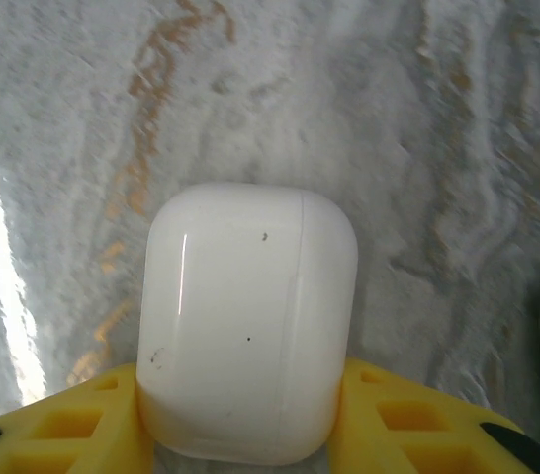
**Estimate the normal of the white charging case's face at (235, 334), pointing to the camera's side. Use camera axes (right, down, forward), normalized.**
(0.03, 0.04, -1.00)

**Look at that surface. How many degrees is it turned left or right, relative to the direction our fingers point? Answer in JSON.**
{"direction": "left", "degrees": 3}

